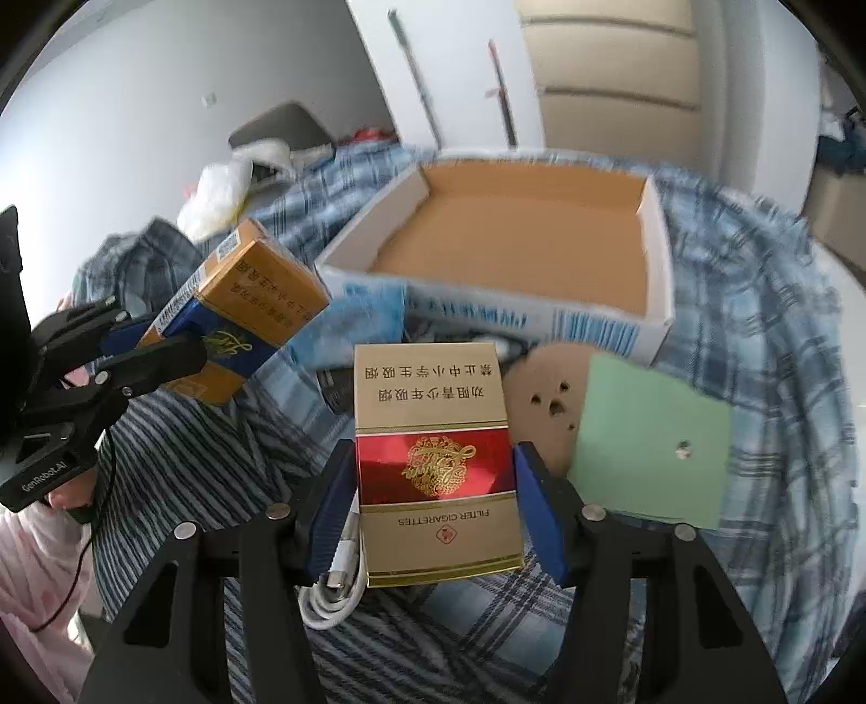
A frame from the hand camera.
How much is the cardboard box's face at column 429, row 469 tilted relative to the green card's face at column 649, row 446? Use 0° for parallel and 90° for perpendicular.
13°
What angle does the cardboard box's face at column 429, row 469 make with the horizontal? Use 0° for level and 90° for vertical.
25°
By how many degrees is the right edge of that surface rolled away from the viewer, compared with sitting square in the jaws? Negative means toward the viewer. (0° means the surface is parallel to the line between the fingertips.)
7
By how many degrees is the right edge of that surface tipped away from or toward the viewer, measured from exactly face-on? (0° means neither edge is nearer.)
7° away
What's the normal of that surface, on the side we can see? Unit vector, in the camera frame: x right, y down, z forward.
(0.13, -0.40, -0.91)
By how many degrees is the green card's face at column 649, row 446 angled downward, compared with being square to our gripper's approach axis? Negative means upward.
-38
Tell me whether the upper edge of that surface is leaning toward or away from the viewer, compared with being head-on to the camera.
away
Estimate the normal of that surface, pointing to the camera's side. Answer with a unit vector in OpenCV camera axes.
(-0.09, -0.42, -0.90)
